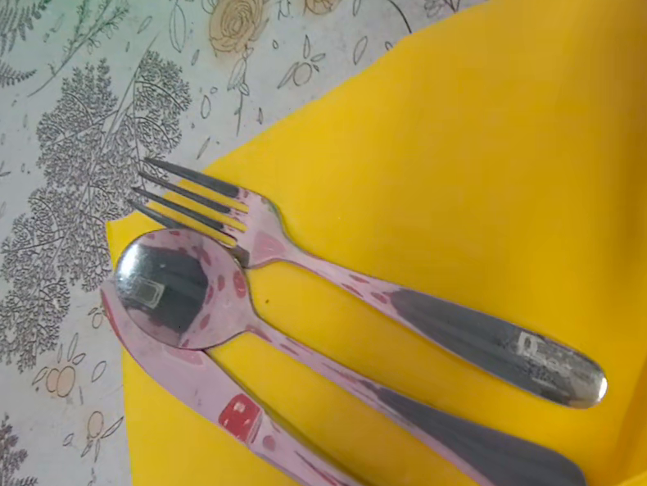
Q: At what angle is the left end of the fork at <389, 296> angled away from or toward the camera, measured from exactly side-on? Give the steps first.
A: Ends: left <137, 172>; right <601, 401>
Axis, right to left (right, down, forward): [-0.66, -0.30, 0.69]
Result: 43° away.
